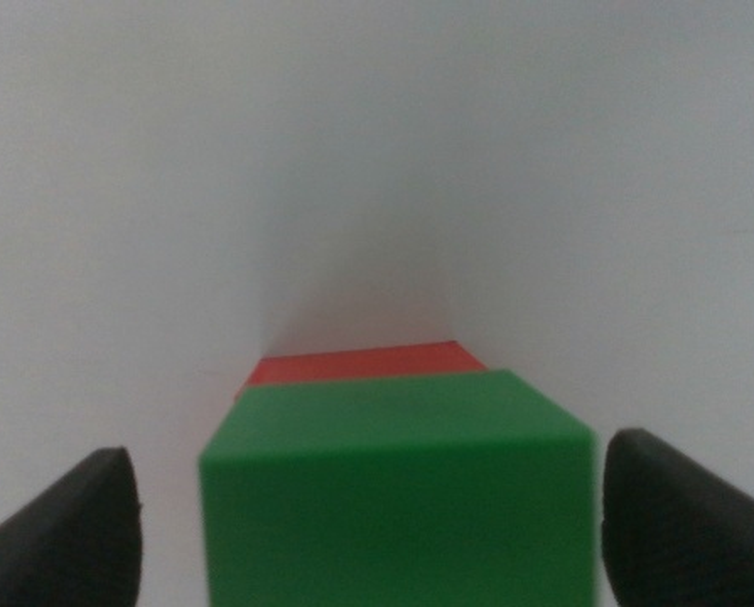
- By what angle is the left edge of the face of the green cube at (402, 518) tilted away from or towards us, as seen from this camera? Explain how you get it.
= Normal (right, down, forward): x=0.05, y=-0.07, z=-1.00
Result: towards by 5°
